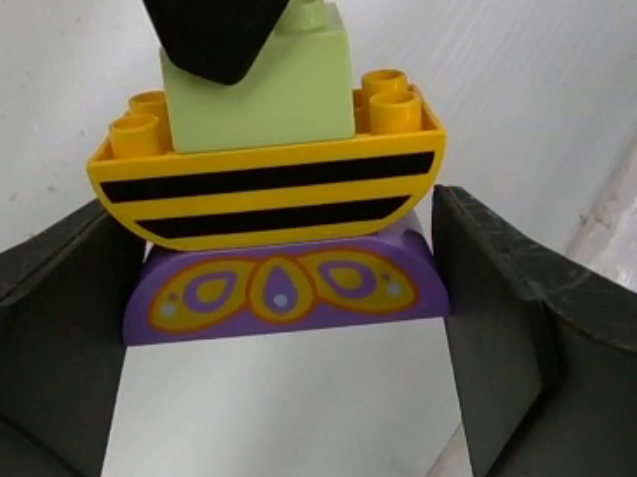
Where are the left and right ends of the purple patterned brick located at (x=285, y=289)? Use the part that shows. (x=122, y=308) and (x=443, y=270)
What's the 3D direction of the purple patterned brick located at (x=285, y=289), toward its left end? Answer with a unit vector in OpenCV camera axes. [-0.99, 0.12, 0.08]
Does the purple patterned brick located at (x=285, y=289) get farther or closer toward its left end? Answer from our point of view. farther
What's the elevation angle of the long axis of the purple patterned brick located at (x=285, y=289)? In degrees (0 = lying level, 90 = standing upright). 5 deg
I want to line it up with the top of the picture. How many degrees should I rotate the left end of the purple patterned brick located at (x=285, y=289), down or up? turn it up by 7 deg
